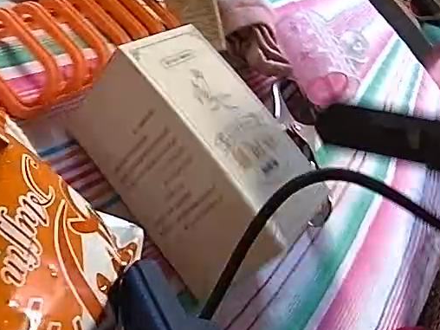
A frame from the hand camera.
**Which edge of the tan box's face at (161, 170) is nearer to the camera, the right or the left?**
the right edge

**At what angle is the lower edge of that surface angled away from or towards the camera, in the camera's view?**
away from the camera by 21°

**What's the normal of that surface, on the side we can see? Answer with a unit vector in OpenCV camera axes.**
x=-0.39, y=0.31, z=-0.87

